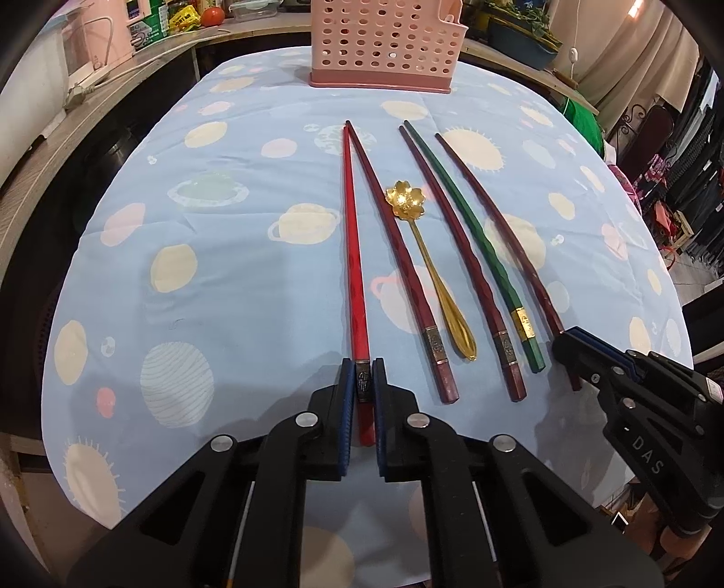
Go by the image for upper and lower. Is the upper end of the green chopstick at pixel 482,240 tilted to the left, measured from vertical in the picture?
Yes

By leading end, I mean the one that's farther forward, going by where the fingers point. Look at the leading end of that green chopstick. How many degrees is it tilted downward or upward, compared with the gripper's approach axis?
Upward by 50 degrees

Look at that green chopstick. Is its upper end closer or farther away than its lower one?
Farther away

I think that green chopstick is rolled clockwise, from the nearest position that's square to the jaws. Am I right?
No

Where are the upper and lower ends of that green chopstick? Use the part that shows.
404,120 and 539,371

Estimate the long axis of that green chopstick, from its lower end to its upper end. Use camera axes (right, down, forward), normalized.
[-0.25, -0.88, 0.41]

